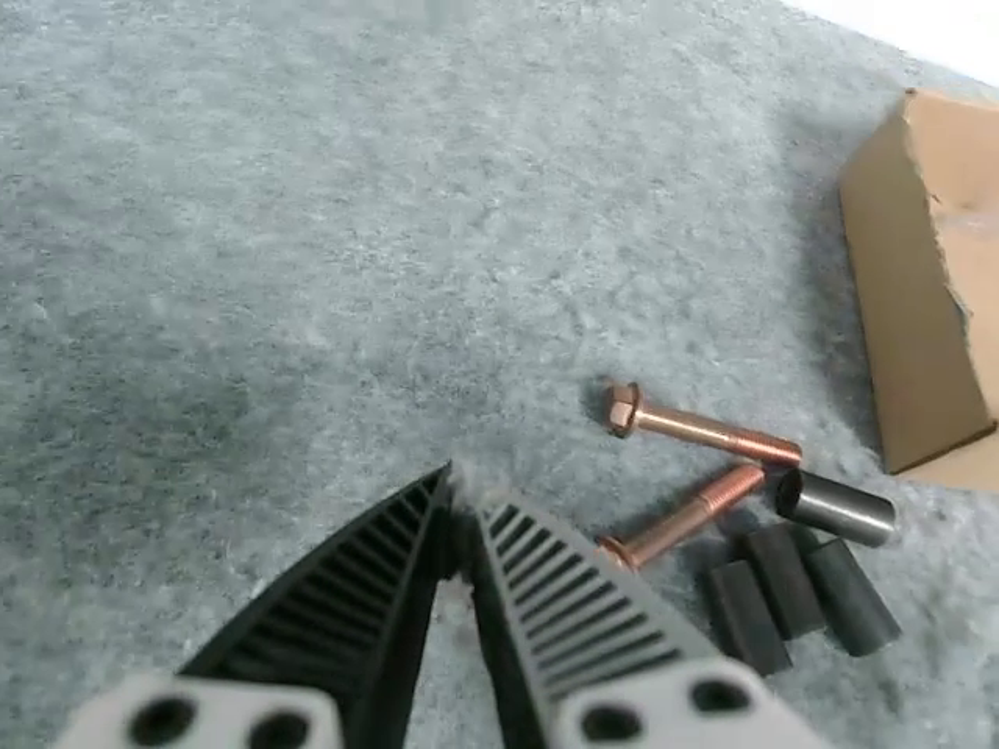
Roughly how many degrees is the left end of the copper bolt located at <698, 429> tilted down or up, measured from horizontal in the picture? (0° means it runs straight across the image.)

15° up

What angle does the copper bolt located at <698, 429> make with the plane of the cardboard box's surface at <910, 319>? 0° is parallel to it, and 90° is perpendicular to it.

82°

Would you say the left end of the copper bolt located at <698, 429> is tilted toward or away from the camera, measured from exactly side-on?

toward the camera

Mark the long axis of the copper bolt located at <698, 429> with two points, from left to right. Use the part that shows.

<604, 403> and <800, 457>

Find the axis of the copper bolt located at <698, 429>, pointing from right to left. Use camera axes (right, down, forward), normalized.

(-0.95, -0.26, -0.17)

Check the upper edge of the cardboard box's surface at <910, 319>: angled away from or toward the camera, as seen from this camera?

away from the camera

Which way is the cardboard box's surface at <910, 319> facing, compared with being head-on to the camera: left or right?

left

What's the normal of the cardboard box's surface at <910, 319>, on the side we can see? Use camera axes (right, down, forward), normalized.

(-0.98, -0.15, -0.10)

